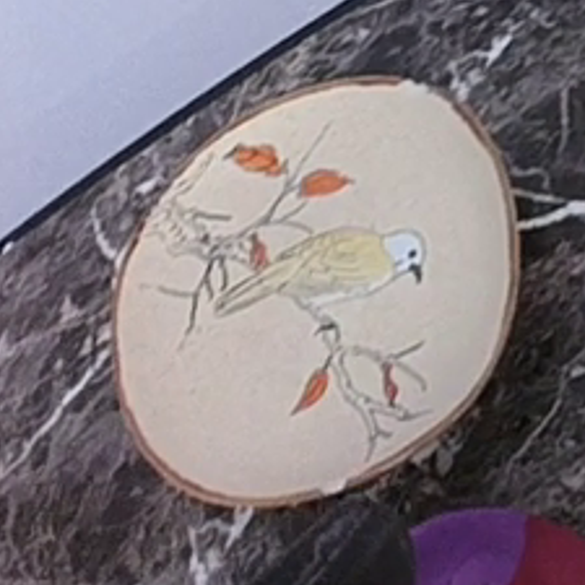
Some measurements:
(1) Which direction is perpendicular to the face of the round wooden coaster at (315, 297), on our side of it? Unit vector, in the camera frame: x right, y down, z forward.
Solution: x=-0.50, y=-0.44, z=-0.74
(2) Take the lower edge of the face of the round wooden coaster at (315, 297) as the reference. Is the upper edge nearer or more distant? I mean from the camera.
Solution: More distant.
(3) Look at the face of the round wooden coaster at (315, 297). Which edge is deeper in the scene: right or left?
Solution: Left.
